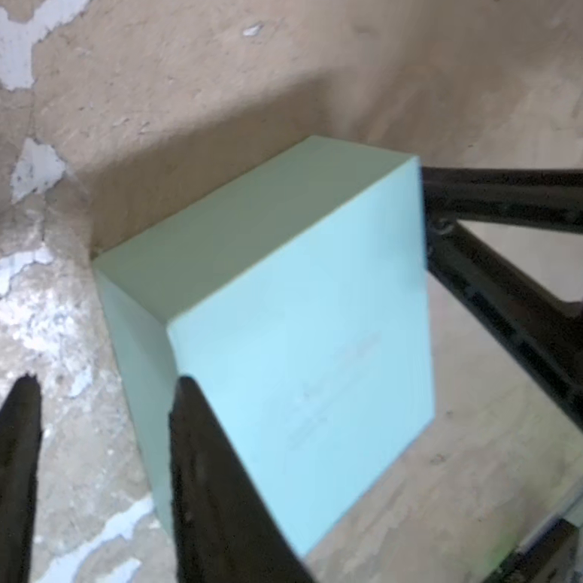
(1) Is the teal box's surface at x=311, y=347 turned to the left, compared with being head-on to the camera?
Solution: No
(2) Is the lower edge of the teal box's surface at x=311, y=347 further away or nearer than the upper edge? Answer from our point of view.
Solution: Further away
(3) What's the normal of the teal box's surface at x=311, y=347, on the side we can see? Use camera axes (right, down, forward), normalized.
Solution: [0.74, 0.34, -0.59]
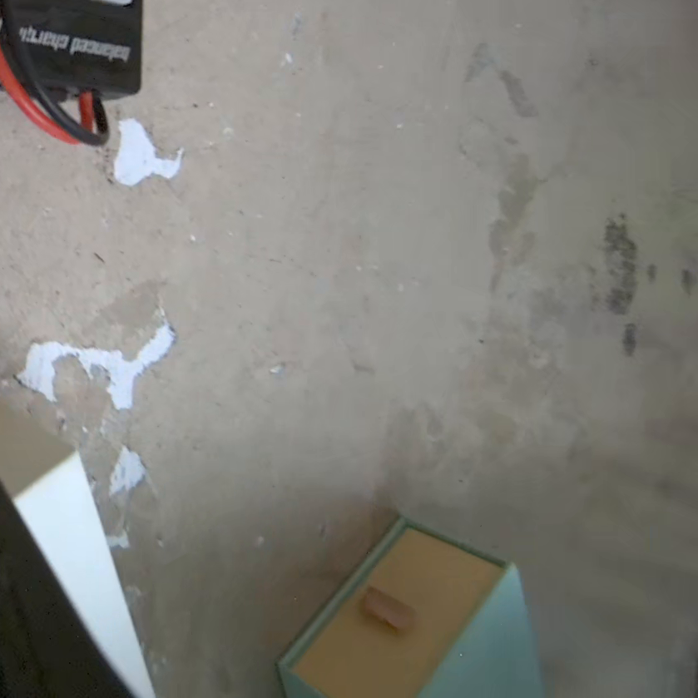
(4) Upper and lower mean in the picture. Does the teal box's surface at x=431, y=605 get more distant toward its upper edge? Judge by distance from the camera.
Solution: Yes
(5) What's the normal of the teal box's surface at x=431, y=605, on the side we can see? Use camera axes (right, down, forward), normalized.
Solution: [-0.13, -0.84, -0.52]
